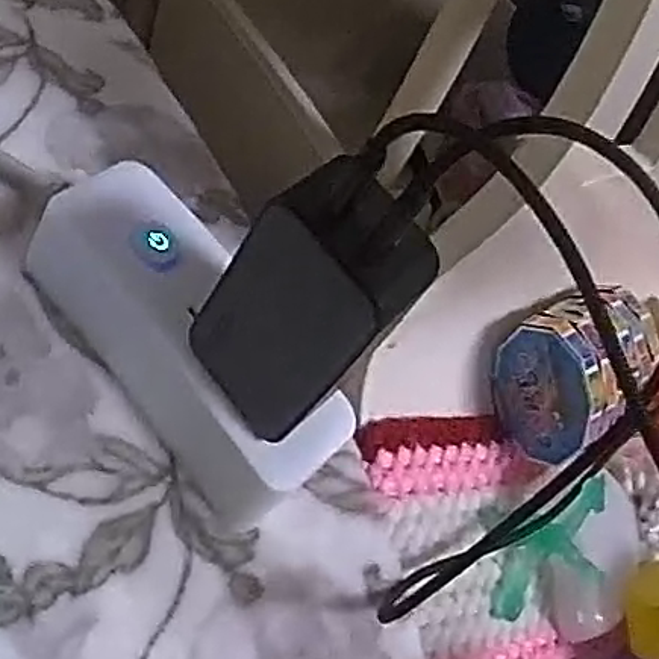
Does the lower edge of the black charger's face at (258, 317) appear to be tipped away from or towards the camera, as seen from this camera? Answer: Away.
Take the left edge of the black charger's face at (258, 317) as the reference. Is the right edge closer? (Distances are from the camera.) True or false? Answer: True.
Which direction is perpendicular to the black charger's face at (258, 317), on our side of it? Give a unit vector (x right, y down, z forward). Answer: x=-0.53, y=0.42, z=-0.74
